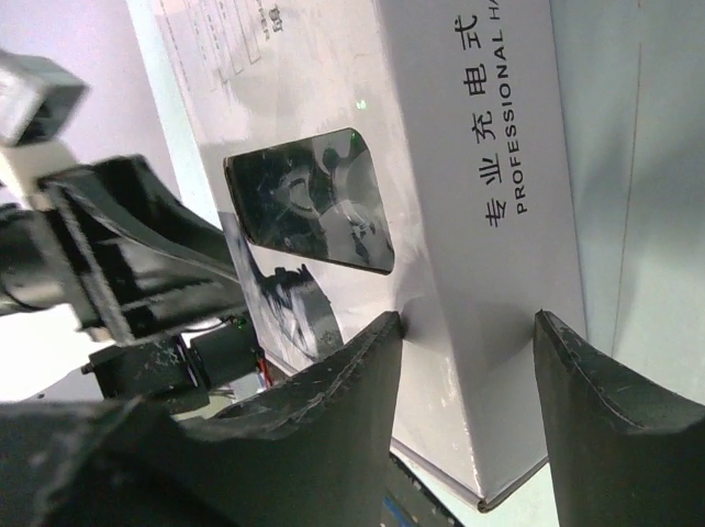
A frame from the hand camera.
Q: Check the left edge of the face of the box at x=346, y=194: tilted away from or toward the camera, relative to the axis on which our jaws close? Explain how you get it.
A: Normal (right, down, forward): [-0.86, 0.30, -0.42]
Line between the fingertips: [0.97, 0.00, -0.24]
Result: away
